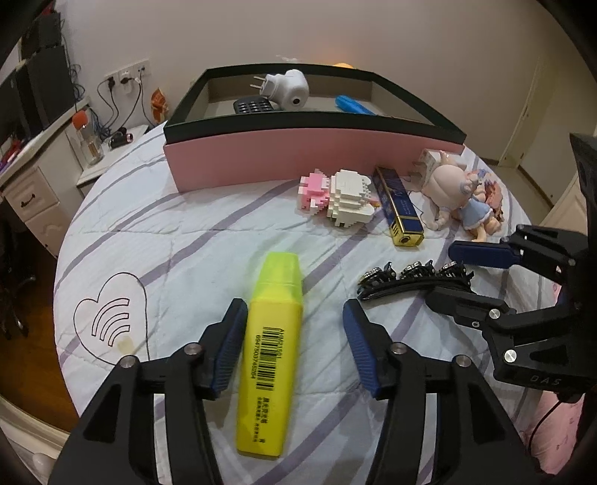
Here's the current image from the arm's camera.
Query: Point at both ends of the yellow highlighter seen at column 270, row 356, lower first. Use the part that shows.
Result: column 259, row 457 and column 282, row 251
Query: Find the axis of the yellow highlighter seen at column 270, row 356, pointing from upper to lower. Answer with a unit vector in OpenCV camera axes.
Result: (-0.07, 0.84, -0.54)
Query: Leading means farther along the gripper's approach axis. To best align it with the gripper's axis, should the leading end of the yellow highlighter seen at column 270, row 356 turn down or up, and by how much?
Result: Turn it down by 43°.
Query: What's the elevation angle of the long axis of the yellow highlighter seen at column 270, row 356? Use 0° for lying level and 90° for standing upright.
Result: 5°.
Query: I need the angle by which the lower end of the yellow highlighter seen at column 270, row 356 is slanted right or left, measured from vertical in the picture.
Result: Left by 6°.
